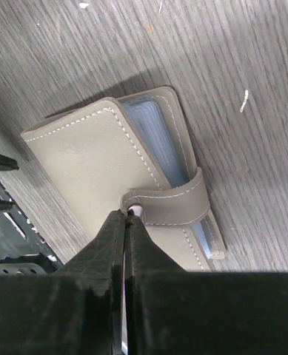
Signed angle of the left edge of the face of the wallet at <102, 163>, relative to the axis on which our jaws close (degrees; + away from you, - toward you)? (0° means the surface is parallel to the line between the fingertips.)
22
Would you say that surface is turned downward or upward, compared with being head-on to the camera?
down
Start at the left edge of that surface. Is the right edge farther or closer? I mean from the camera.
closer
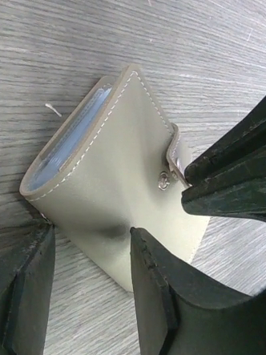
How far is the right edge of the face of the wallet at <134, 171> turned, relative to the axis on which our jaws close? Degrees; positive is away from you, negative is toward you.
43
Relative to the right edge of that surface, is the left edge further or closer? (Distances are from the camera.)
closer
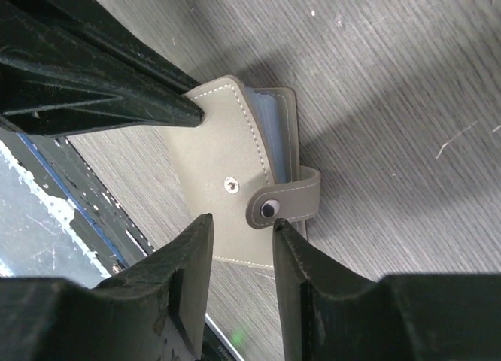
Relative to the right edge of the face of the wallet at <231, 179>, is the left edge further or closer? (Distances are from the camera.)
further
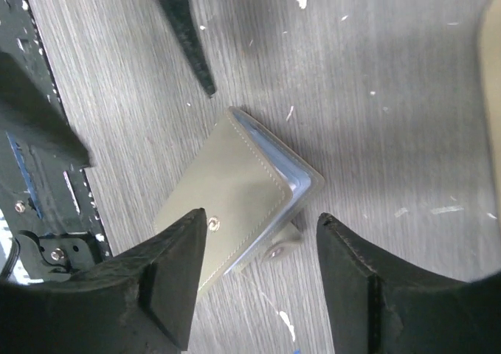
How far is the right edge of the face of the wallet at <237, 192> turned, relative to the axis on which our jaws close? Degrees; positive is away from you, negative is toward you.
-37
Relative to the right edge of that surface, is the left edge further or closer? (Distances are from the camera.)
further
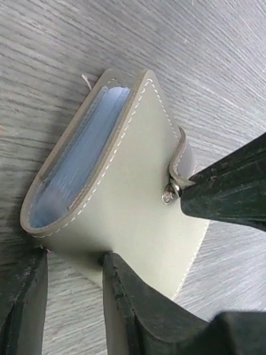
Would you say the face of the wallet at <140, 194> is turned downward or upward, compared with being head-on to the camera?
down
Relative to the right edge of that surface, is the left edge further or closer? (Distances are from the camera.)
closer
